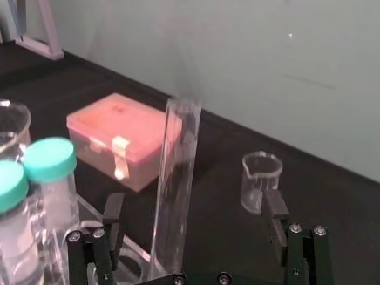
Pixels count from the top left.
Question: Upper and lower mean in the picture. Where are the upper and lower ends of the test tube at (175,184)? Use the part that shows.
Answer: (184,99) and (164,281)

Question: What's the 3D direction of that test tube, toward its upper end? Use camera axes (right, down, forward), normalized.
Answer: [0.11, -0.94, -0.32]

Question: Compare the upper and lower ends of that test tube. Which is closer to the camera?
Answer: upper

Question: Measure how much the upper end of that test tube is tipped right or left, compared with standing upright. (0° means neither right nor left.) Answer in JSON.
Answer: {"direction": "right", "degrees": 7}

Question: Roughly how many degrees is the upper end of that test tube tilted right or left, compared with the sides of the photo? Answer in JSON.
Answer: {"direction": "right", "degrees": 6}

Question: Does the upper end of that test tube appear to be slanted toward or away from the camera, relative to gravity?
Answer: away

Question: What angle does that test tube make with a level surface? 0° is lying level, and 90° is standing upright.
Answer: 72 deg

